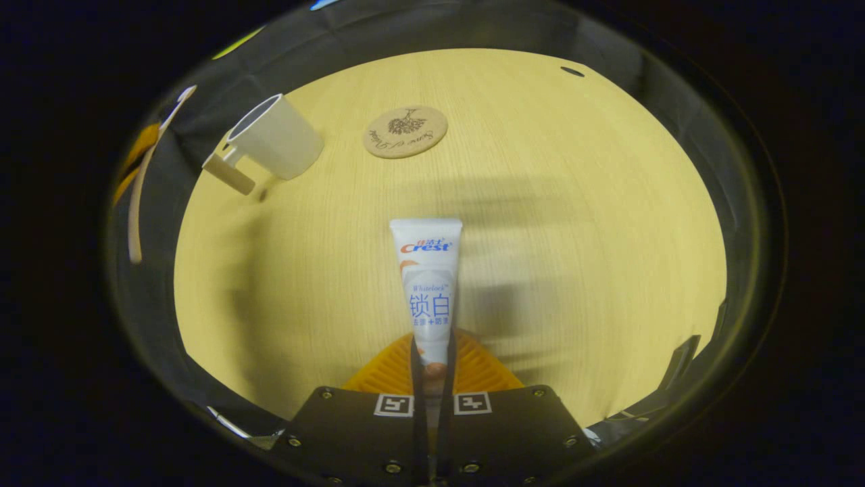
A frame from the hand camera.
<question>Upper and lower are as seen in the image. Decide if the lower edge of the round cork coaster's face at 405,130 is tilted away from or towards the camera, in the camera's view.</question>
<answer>Towards the camera</answer>
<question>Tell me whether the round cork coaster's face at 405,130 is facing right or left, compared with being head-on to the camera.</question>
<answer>Left</answer>
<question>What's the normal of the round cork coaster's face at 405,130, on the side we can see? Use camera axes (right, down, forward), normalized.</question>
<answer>[-0.13, -0.23, -0.96]</answer>
